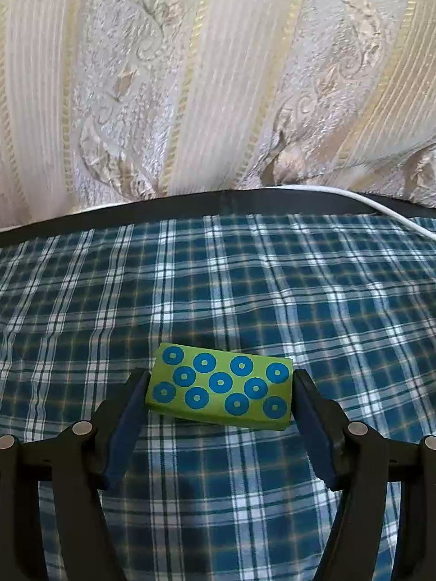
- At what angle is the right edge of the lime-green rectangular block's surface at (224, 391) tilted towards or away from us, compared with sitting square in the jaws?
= towards us by 1 deg
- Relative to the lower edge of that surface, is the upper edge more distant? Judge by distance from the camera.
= yes
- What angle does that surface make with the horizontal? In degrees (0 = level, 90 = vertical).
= 2 deg
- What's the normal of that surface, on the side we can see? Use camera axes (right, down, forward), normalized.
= x=0.00, y=-0.63, z=-0.77
